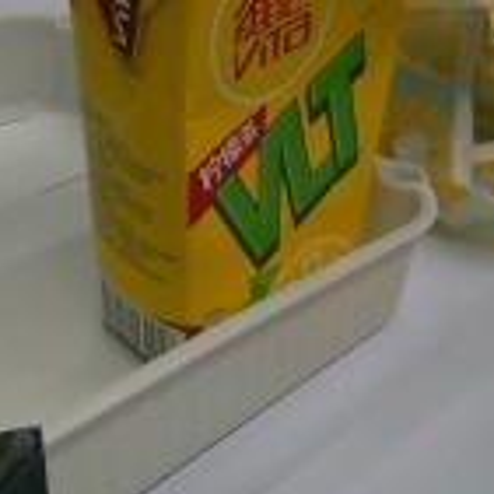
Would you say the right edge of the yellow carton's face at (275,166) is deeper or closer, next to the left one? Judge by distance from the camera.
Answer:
deeper
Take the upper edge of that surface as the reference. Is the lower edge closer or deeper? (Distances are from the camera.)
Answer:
deeper
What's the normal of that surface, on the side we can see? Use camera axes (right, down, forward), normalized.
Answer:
(0.64, 0.39, -0.67)
